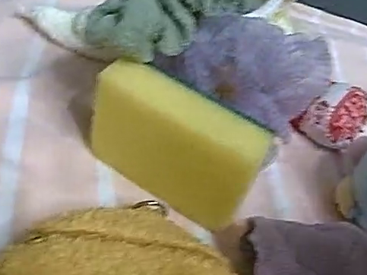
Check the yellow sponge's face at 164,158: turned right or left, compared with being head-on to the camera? left
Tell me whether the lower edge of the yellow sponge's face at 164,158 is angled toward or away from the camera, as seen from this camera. away from the camera
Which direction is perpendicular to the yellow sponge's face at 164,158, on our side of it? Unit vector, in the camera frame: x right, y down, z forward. x=-0.41, y=0.38, z=-0.83
